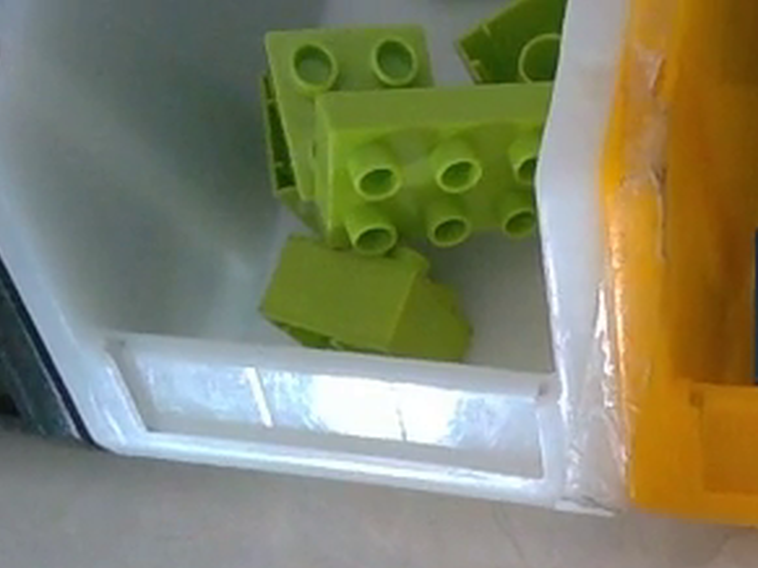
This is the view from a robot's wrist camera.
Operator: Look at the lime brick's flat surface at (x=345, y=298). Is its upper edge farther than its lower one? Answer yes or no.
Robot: Yes
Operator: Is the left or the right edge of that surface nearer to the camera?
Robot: The right edge
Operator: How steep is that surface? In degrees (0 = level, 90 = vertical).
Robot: 2°
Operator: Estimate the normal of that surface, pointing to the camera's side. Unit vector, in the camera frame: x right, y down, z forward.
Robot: x=-0.44, y=-0.38, z=-0.81
